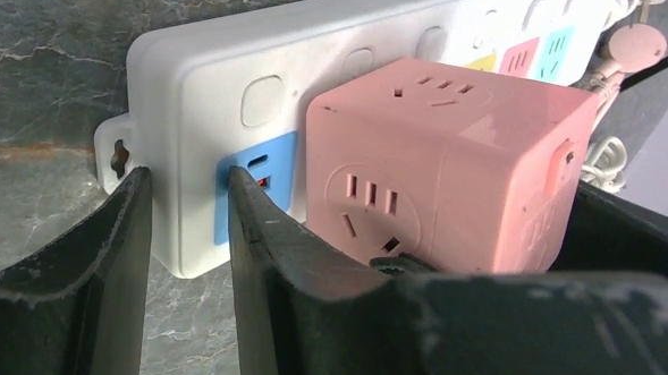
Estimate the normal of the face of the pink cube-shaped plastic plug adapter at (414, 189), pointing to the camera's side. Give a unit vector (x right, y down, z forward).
[-0.62, 0.35, -0.70]

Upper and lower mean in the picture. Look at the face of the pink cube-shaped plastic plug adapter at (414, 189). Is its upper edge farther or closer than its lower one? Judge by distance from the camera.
Closer.

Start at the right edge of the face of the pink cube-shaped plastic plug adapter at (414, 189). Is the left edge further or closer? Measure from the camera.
Further.

